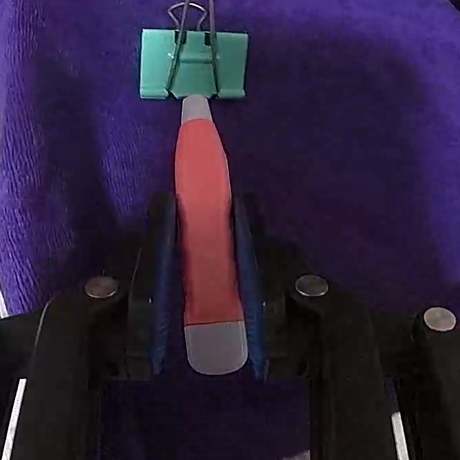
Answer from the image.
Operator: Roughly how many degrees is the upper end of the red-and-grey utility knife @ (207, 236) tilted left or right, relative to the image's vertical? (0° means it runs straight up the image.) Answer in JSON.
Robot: {"direction": "left", "degrees": 5}
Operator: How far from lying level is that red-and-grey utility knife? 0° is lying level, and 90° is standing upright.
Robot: 3 degrees
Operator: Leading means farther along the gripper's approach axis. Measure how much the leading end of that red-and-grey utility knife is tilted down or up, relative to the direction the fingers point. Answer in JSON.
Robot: {"direction": "up", "degrees": 41}
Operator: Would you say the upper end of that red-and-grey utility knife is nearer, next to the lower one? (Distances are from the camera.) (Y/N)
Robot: N
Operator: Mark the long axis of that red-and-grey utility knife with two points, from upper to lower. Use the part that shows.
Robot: (195, 96) and (219, 375)
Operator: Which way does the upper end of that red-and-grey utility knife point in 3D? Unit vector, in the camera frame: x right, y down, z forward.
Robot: (-0.10, -0.96, 0.27)
